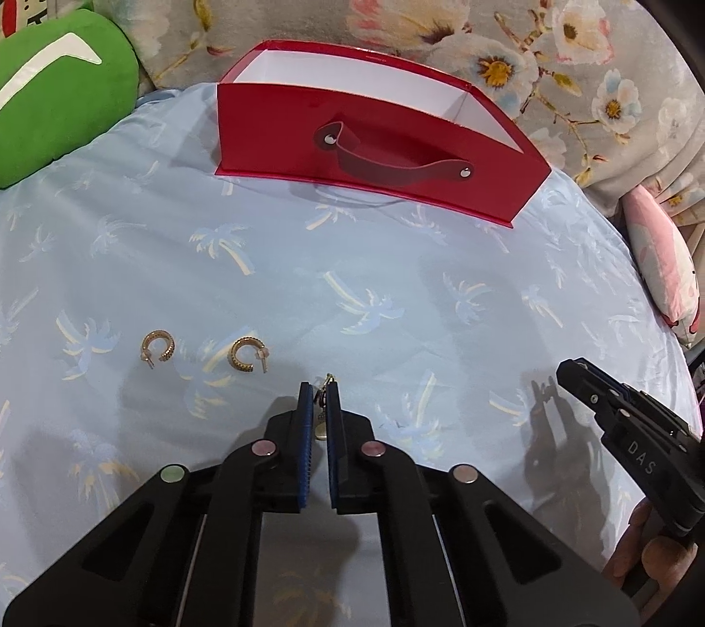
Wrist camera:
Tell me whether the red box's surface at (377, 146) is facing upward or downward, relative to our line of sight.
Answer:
down
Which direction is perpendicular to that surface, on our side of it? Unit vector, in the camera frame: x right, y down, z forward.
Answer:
(0.03, 0.88, -0.48)
